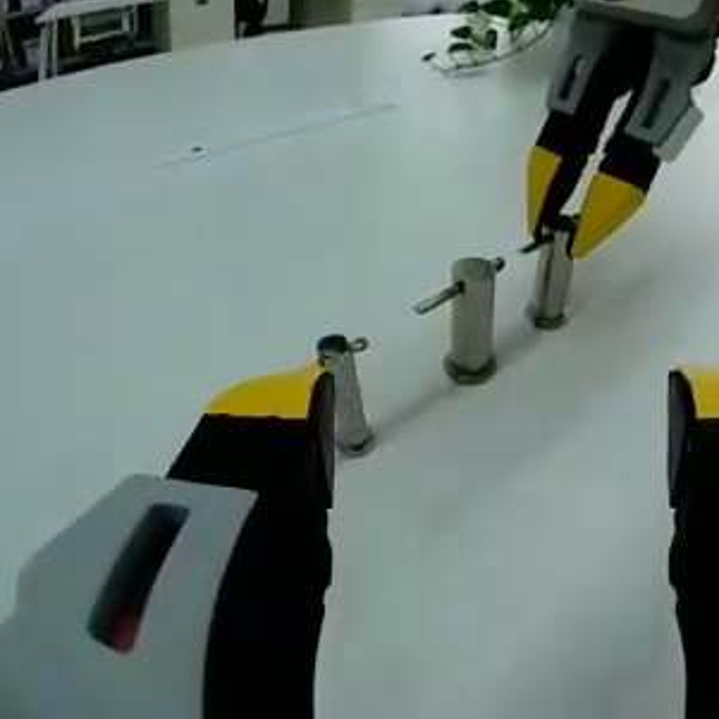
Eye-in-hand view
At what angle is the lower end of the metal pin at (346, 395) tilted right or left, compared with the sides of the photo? Right by 9 deg.
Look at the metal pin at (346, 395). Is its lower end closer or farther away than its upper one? Farther away.
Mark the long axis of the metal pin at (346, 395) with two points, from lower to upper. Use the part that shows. (357, 456) and (337, 334)
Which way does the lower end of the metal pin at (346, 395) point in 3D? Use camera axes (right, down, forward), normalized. (0.06, 0.70, 0.71)
